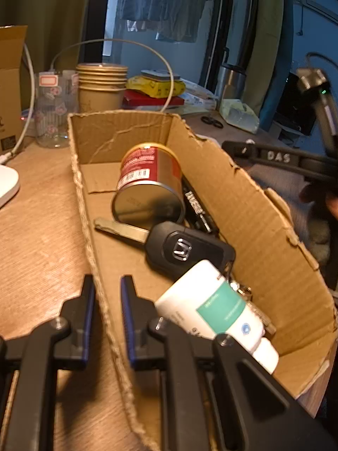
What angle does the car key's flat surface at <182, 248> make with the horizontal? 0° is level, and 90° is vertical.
37 degrees

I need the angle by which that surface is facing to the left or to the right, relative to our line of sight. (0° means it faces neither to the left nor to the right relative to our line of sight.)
3 degrees right

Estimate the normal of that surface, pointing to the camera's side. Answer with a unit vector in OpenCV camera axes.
[-0.01, -0.22, -0.98]

